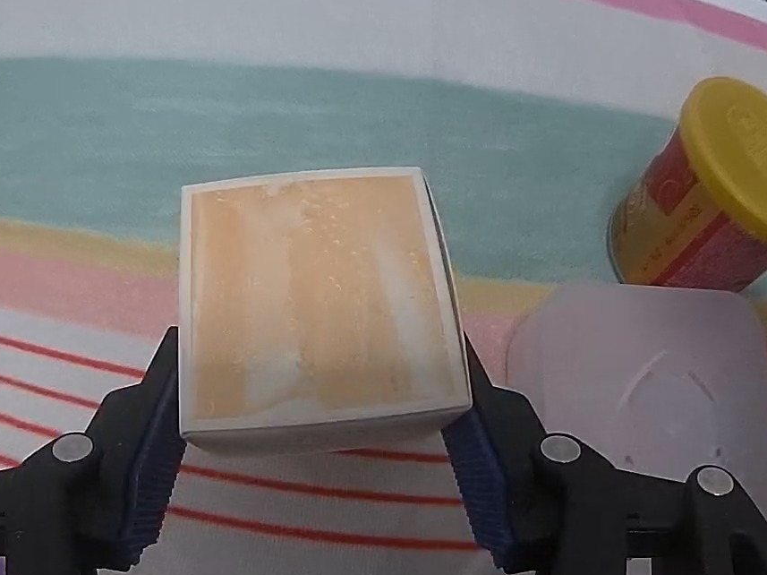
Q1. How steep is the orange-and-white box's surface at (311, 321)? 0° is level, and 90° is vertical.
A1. 5°

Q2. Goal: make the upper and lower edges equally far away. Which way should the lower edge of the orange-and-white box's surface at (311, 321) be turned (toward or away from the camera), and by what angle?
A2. Turn it 17° away from the camera

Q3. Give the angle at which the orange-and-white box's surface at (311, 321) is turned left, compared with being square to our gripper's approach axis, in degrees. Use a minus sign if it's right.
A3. 0

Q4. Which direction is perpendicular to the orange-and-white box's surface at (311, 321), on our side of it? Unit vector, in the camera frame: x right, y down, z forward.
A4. (0.14, -0.35, -0.93)

